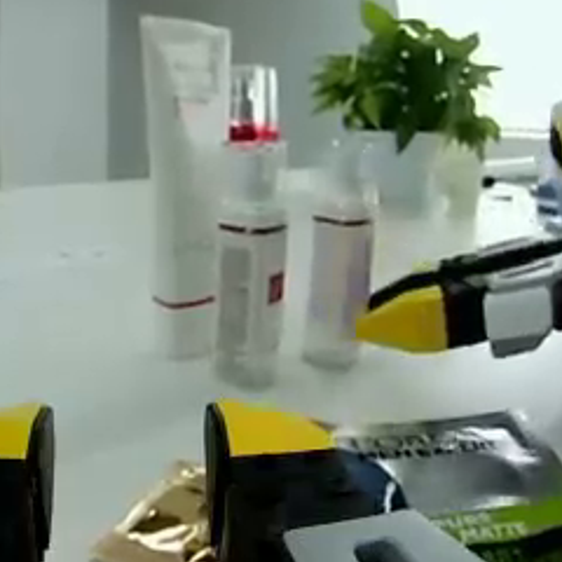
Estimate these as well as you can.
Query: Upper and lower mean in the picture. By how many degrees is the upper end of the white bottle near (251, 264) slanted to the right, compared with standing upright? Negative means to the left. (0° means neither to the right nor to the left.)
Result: -2
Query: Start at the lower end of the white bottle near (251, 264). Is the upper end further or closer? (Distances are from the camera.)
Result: closer
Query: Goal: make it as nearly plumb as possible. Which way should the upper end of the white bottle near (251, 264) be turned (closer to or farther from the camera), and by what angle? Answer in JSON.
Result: {"turn": "closer", "degrees": 4}
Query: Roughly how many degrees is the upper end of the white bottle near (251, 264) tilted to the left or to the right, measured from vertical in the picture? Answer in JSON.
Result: {"direction": "right", "degrees": 2}
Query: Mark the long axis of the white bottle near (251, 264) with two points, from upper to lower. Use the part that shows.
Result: (252, 141) and (244, 387)
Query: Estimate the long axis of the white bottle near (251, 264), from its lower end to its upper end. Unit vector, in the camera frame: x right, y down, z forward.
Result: [0.04, -0.97, -0.24]
